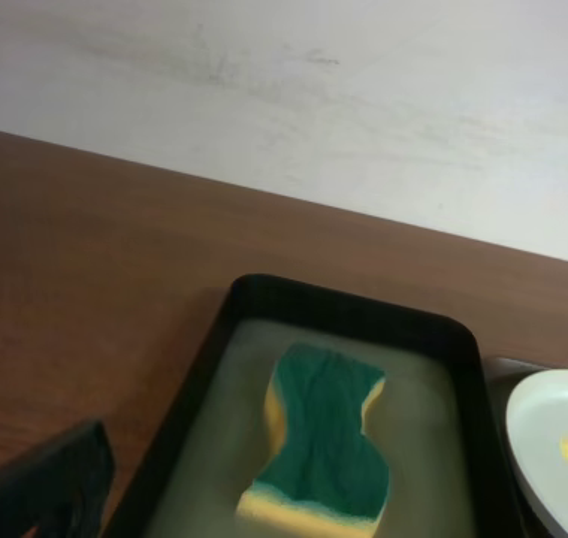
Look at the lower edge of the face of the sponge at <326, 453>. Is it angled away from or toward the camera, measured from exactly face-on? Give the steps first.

Normal (right, down, forward): x=0.18, y=-0.83, z=-0.53
Result: toward the camera

